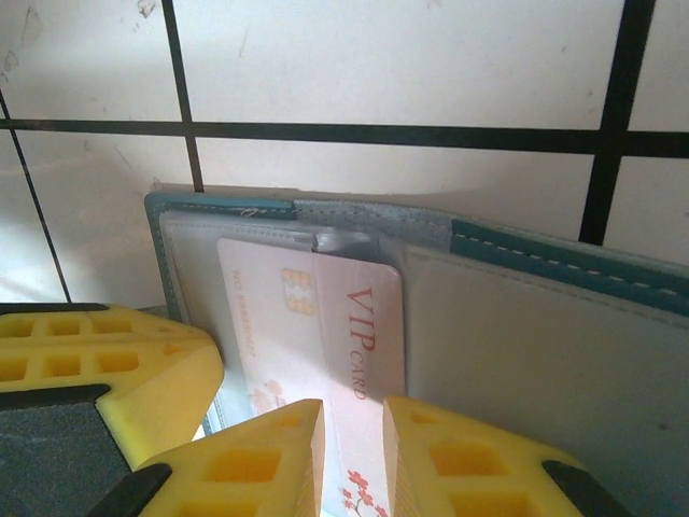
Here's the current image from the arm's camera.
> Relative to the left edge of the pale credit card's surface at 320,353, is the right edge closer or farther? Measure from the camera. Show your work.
Normal (right, down, forward): x=-0.54, y=0.34, z=-0.77
Result: closer
